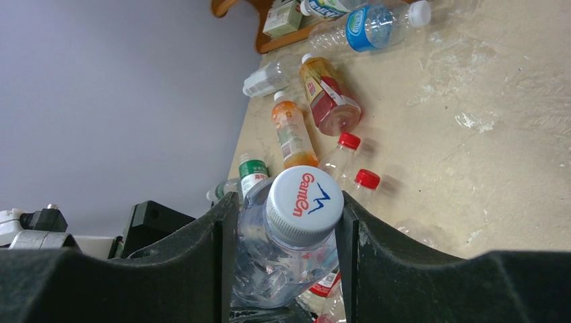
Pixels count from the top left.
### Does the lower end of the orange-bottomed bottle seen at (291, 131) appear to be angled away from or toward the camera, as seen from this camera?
Toward

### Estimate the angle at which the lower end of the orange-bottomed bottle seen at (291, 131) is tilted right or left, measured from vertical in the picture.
Right by 16 degrees

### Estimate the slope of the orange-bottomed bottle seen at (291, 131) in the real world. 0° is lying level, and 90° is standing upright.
1 degree

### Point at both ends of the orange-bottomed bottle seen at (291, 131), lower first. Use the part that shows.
(303, 170) and (279, 91)

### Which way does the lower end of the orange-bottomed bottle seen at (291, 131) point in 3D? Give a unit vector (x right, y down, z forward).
x=0.20, y=0.79, z=-0.58

